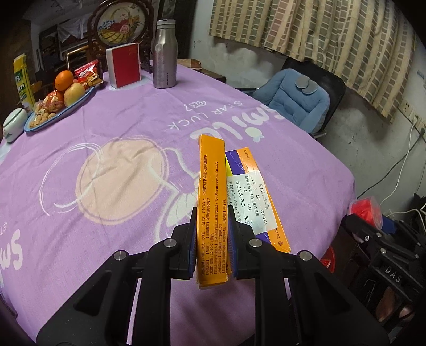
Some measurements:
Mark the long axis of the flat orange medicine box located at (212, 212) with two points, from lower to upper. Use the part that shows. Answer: (213, 288) and (212, 134)
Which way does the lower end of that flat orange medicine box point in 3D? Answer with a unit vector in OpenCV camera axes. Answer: [0.00, 0.94, -0.34]
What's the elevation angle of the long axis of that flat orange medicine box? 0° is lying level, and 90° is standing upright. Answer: 19 degrees.
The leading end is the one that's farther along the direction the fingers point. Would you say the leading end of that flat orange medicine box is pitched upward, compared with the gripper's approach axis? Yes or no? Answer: Yes.
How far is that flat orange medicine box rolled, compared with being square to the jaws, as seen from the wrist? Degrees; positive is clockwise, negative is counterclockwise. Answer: 0
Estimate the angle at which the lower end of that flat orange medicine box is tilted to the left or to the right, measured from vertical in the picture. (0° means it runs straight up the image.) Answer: 0 degrees.
